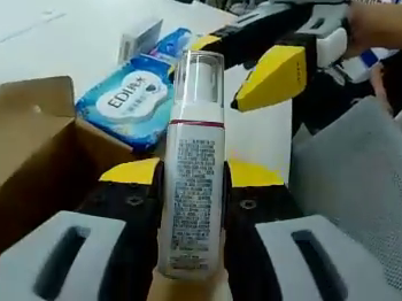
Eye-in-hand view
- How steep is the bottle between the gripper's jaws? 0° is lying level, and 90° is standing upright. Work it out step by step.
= Ends: lower (186, 279); upper (201, 51)
Axis, upper to lower (right, down, forward): [-0.05, 0.98, -0.17]
Up: [0.27, -0.59, -0.76]
Result: 28 deg.
